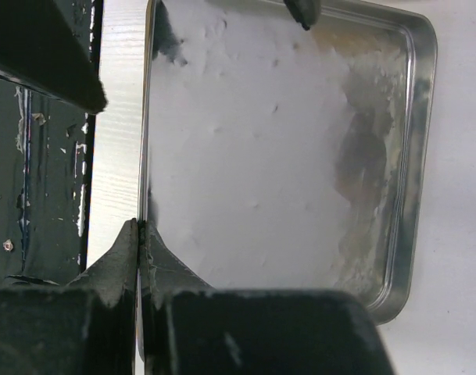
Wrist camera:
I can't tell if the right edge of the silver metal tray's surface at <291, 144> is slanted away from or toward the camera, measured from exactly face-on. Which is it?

Away

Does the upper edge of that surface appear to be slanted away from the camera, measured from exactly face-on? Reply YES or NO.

NO

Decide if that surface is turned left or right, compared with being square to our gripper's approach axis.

Right

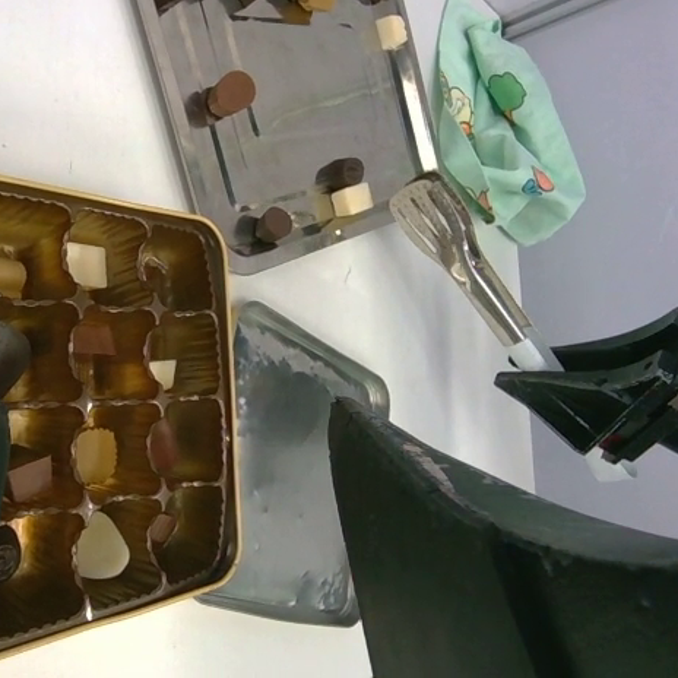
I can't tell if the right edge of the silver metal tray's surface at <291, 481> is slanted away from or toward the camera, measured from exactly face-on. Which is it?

Away

